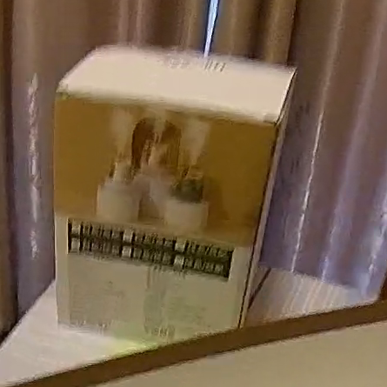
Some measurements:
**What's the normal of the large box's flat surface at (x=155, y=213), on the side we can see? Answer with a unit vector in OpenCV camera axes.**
[-0.21, 0.40, -0.89]

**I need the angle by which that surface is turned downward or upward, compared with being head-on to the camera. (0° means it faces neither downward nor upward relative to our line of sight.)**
down by 26°

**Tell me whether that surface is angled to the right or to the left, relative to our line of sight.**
left

